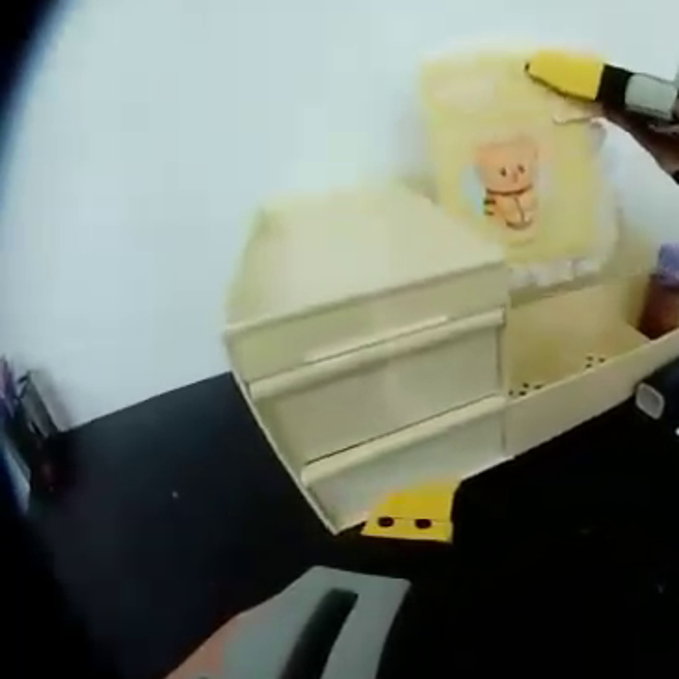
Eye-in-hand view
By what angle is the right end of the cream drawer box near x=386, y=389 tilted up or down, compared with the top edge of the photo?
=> 20° up.
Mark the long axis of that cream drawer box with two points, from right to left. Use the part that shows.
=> x=514, y=344 and x=261, y=433
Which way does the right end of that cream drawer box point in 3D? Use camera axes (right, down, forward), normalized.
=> [0.96, -0.28, 0.02]
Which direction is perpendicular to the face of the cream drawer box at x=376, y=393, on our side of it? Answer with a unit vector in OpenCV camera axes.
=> [0.18, 0.55, -0.82]
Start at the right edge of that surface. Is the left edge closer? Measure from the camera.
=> Yes.
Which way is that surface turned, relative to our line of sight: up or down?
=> Down.
